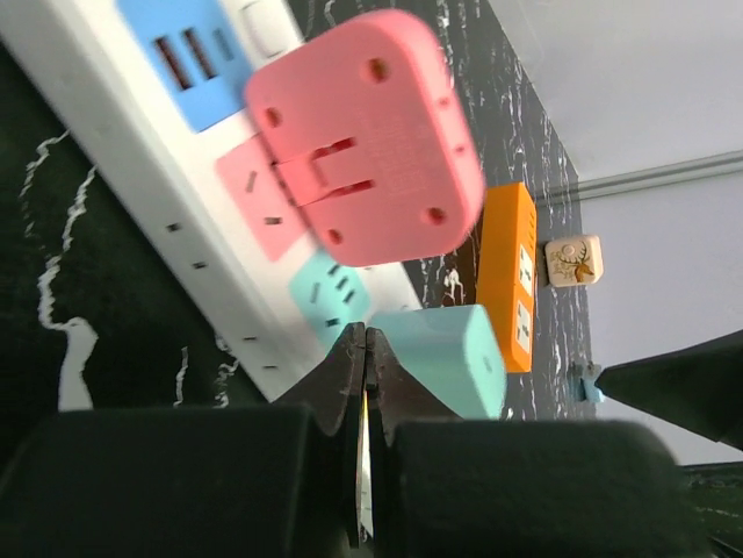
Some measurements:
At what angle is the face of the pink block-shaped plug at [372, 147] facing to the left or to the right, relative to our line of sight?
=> left by 25 deg
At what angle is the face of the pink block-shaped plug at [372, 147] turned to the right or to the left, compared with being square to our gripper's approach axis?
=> left by 23 deg
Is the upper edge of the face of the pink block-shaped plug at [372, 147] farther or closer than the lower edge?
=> closer
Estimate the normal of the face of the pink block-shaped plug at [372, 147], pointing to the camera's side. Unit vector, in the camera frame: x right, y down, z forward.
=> (-0.40, 0.58, -0.71)
